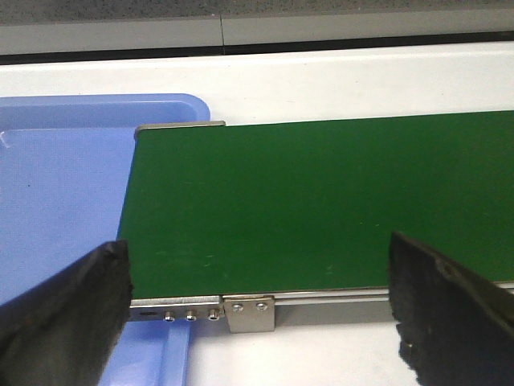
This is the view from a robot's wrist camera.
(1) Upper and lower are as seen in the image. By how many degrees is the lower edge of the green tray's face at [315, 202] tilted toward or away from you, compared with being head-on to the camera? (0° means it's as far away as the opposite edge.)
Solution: Toward by 32°.
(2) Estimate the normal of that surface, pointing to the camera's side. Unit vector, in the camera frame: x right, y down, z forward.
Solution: x=-0.03, y=-0.55, z=-0.84
